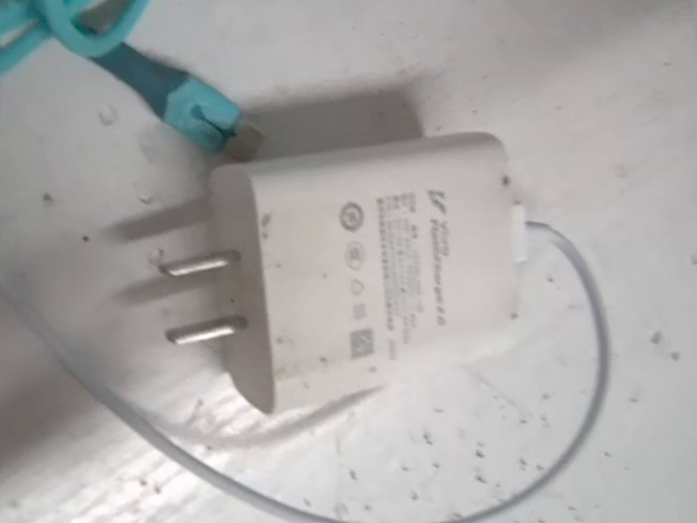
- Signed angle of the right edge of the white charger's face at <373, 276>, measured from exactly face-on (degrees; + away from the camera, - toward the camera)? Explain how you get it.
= Normal (right, down, forward): x=0.52, y=0.10, z=-0.85
Result: 34
